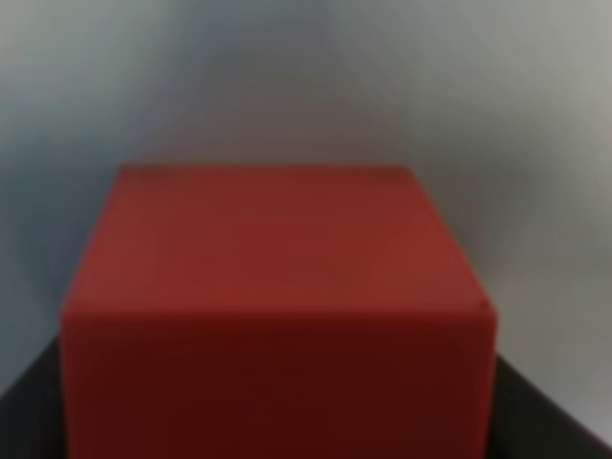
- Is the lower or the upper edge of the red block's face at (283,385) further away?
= The lower edge
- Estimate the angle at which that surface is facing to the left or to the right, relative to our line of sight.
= To the right by 6°
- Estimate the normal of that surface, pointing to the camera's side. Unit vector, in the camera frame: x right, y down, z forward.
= [0.13, 0.25, -0.96]
